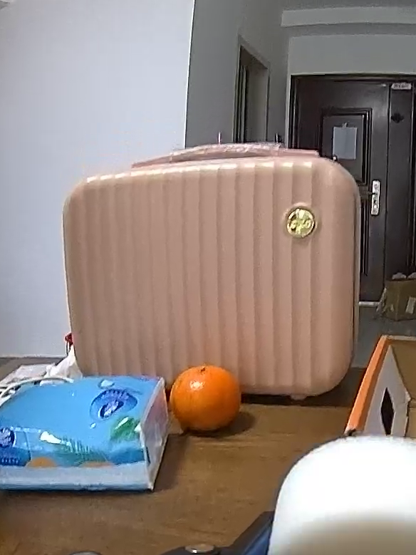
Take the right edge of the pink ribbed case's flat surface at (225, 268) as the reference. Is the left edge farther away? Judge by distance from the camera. yes
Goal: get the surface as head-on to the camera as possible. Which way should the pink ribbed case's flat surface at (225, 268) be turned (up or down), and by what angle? turn it up by 7°
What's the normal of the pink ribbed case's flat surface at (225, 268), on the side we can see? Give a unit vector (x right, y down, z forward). [-0.31, 0.13, -0.94]
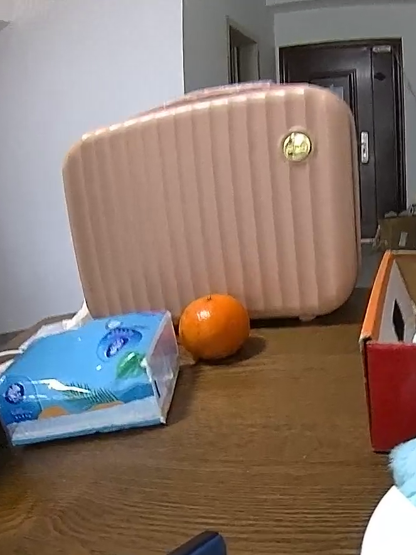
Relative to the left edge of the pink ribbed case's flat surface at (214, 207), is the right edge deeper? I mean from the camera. no
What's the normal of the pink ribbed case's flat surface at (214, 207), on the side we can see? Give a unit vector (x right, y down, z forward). [-0.31, 0.26, -0.91]
